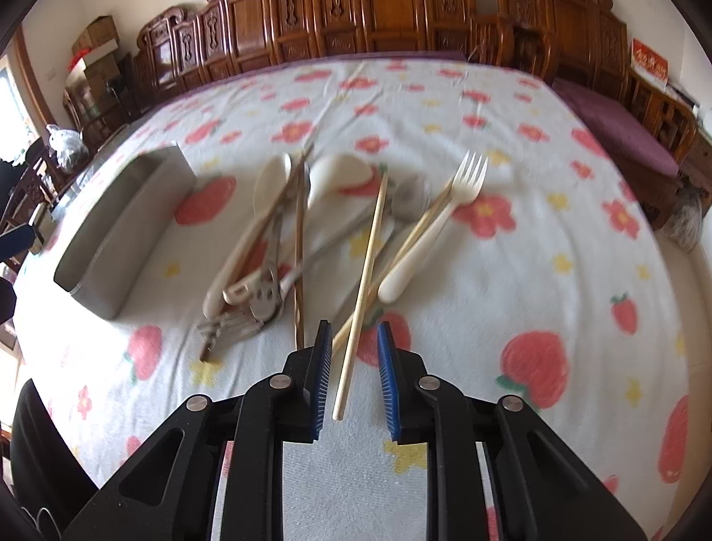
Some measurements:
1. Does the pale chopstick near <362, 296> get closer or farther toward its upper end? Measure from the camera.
Farther.
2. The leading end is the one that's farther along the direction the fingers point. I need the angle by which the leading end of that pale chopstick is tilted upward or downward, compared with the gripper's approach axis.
Up by 41 degrees.
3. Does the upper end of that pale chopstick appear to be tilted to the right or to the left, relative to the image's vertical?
Right.
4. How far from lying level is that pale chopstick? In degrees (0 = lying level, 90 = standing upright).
1 degree.
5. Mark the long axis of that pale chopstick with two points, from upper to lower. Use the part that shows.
<386, 171> and <336, 420>
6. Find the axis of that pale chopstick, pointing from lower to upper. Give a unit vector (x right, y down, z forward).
[0.19, -0.83, 0.52]
